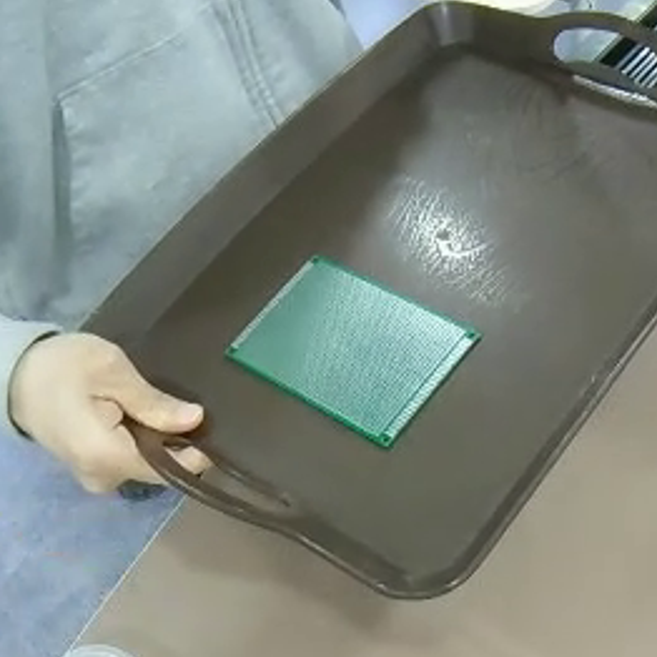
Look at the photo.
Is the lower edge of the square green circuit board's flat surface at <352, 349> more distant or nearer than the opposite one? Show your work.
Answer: Normal (right, down, forward): (-0.28, -0.60, -0.75)
Result: Nearer
